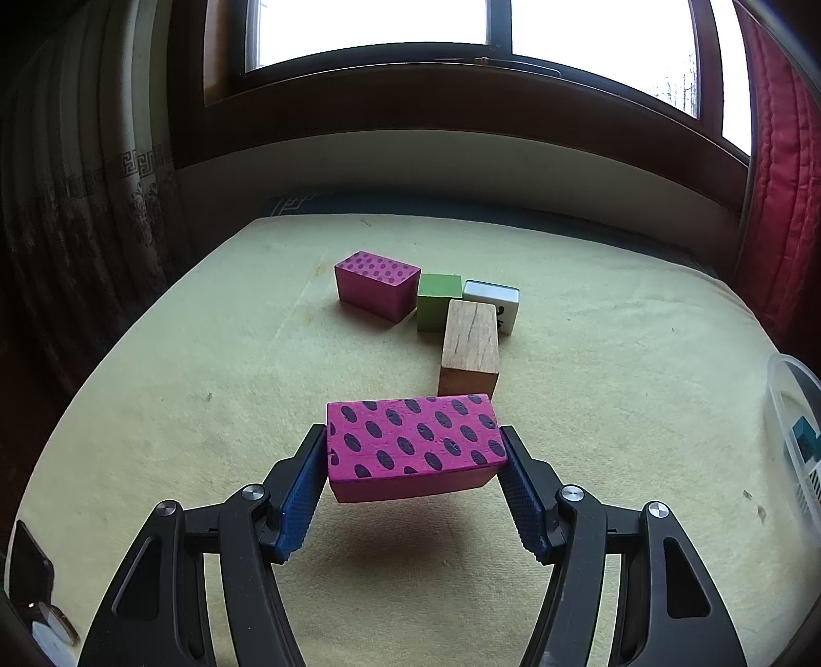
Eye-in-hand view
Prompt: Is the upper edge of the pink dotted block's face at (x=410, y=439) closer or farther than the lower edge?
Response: farther

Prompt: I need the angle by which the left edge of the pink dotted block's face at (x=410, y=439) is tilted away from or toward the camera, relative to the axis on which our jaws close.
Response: toward by 6 deg

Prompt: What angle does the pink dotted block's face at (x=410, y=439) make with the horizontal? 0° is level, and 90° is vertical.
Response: 9 deg

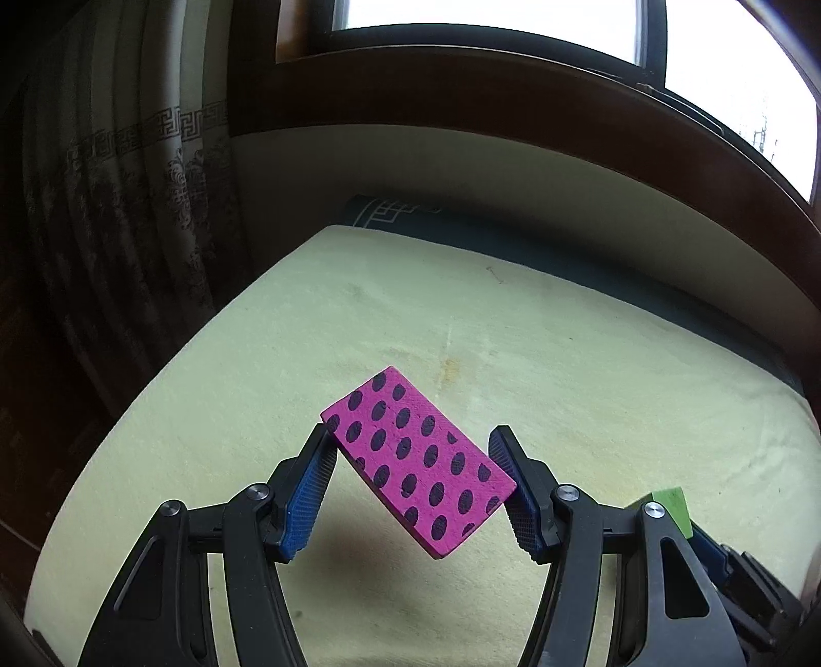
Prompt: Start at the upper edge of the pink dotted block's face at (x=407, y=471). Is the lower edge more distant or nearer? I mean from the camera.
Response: nearer

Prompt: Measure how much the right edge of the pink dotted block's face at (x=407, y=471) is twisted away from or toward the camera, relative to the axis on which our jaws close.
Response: toward by 4 deg

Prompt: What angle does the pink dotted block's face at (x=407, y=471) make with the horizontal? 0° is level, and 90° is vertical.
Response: 10 deg

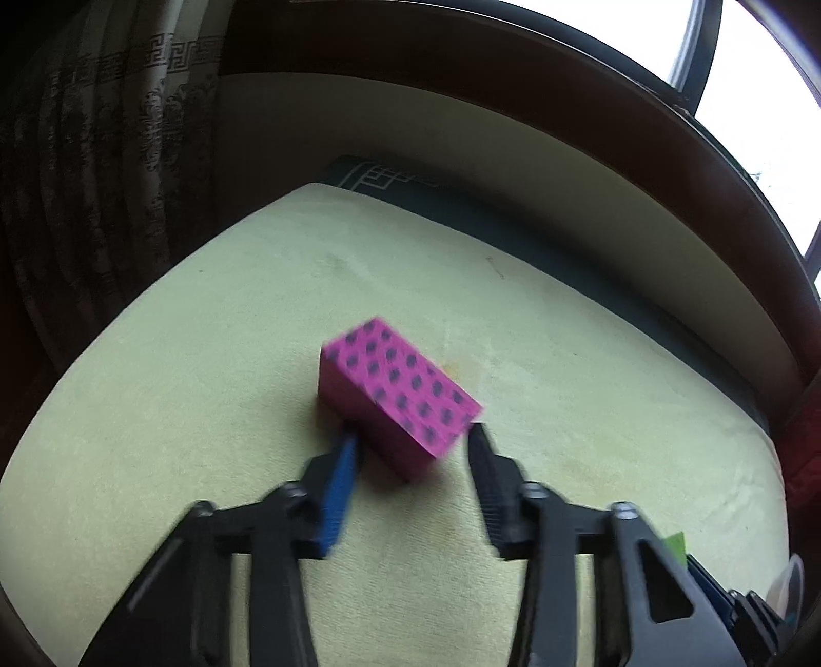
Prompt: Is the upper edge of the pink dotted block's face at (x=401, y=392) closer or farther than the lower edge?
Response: farther

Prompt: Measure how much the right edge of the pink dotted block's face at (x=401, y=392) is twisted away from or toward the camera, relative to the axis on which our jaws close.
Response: away by 14 deg

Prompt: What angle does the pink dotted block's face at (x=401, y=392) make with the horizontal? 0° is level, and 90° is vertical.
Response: 5 deg

